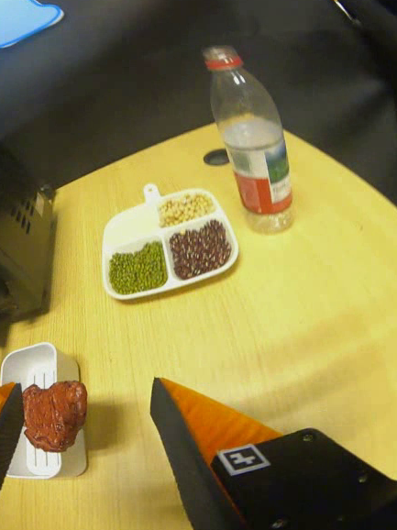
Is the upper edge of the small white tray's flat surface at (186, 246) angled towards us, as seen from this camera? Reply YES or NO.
NO
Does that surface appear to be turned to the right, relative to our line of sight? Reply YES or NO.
NO
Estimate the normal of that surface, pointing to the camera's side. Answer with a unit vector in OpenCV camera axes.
(-0.23, -0.57, -0.79)
